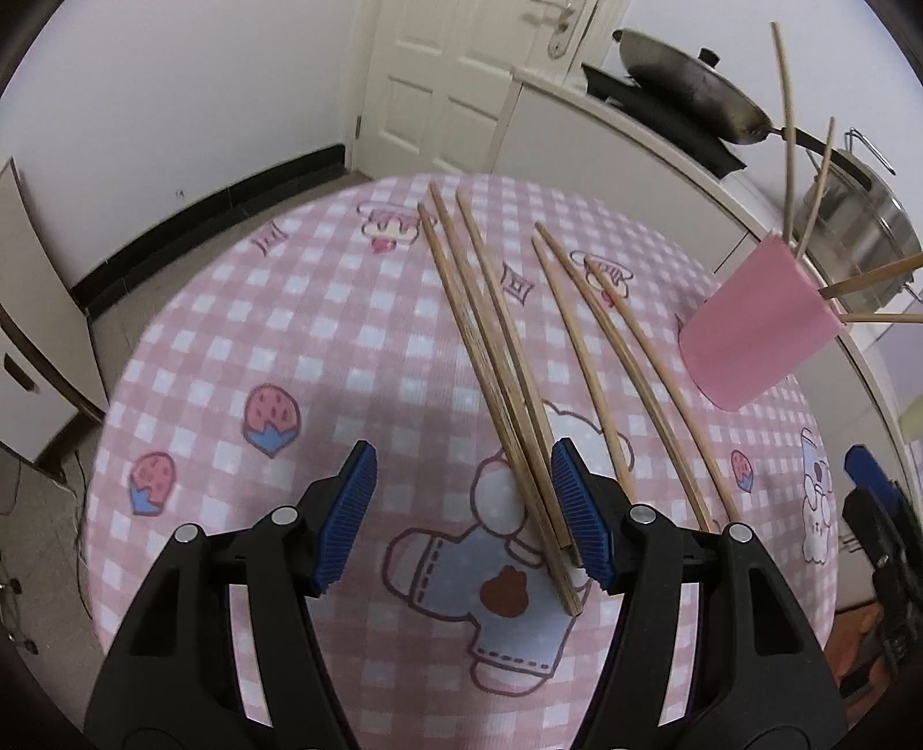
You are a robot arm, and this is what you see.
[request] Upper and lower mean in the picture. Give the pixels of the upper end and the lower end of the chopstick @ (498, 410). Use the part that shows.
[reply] (418, 203) and (574, 615)
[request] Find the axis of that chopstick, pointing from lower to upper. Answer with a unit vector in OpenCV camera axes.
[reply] (-0.30, -0.85, 0.44)
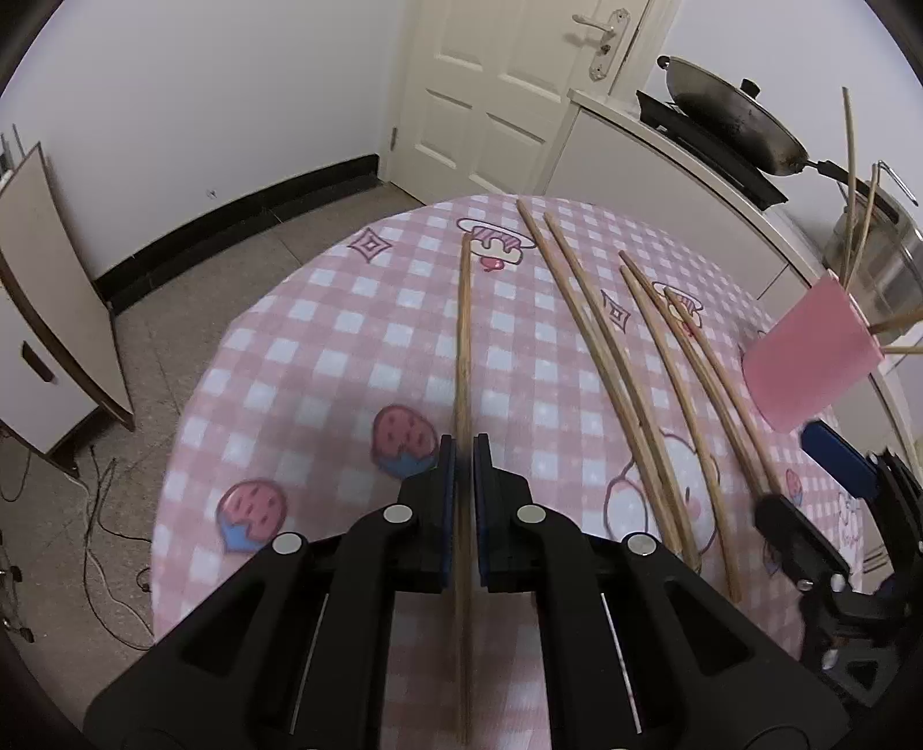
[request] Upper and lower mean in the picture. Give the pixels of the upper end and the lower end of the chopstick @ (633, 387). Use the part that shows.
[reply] (544, 213) and (694, 570)
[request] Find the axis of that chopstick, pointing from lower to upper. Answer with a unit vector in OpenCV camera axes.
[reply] (-0.19, -0.86, 0.48)
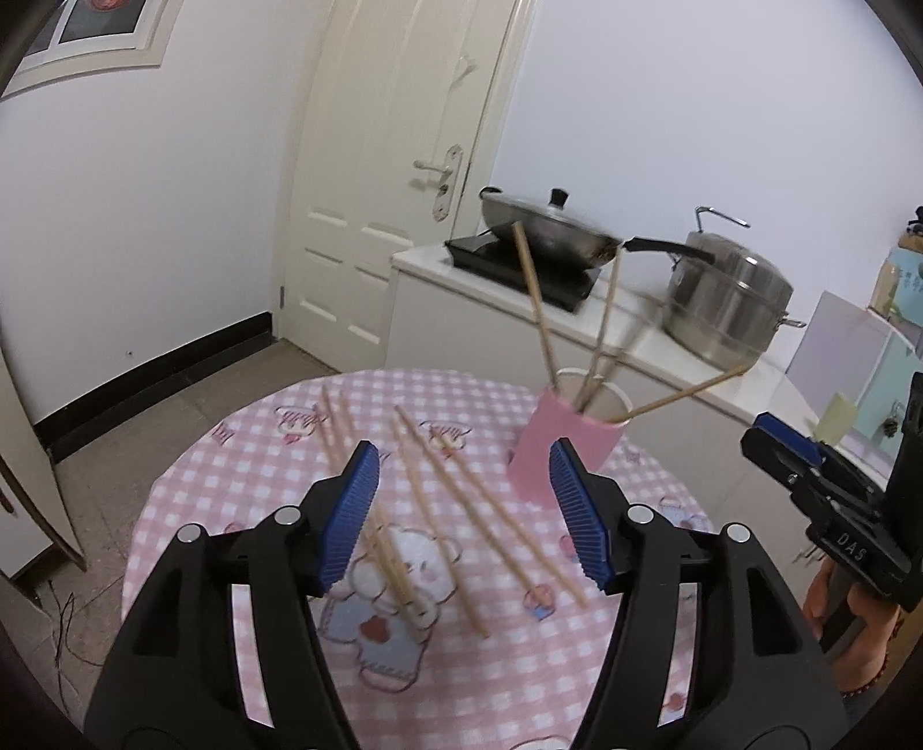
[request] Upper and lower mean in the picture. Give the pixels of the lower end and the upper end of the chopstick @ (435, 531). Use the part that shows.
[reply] (484, 638) and (392, 419)
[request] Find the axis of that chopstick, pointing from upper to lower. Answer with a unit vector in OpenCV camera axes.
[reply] (0.37, 0.58, -0.73)
